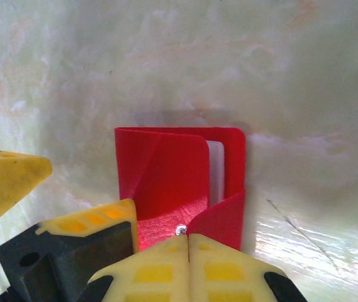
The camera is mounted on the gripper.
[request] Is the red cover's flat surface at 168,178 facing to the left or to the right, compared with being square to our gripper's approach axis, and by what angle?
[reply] 34° left
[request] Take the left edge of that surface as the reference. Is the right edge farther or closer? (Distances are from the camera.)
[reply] closer
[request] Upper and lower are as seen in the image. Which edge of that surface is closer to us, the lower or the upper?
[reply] upper
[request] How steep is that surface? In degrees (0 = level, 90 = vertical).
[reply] 2°
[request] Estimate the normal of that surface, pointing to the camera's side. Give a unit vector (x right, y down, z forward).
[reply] x=-0.57, y=0.13, z=-0.81
